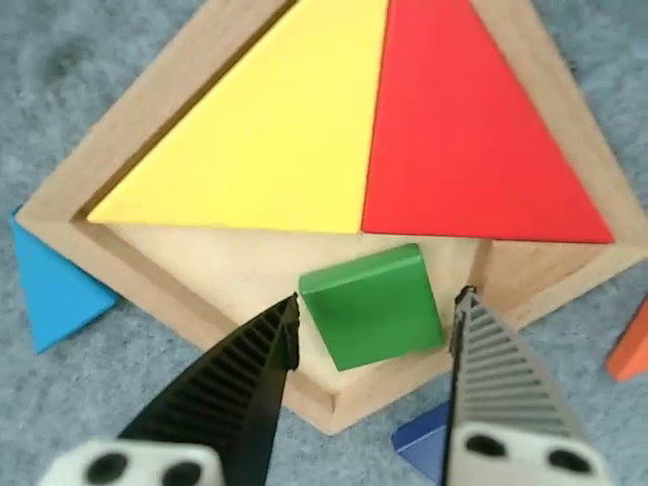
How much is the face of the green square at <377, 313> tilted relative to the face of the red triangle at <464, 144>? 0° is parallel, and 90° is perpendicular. 1 deg.
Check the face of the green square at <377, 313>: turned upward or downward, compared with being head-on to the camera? Down.
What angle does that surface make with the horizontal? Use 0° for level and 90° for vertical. 1 deg.
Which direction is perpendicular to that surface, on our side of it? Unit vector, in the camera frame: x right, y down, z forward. x=0.04, y=0.54, z=-0.84
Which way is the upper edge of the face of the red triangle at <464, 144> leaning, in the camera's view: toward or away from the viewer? Toward.
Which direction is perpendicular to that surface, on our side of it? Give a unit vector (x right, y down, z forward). x=0.04, y=0.53, z=-0.85
